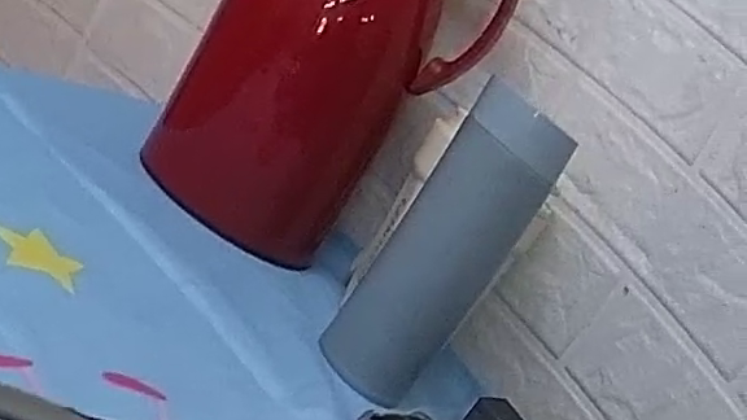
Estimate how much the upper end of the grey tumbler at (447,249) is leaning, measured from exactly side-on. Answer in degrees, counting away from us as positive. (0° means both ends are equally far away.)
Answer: -10
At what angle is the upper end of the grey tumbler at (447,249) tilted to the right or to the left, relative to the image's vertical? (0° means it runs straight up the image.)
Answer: Right by 34 deg
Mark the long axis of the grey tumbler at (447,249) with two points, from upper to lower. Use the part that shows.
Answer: (536,107) and (349,386)
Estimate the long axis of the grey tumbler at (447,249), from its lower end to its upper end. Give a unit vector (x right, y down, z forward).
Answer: [0.57, -0.80, -0.19]
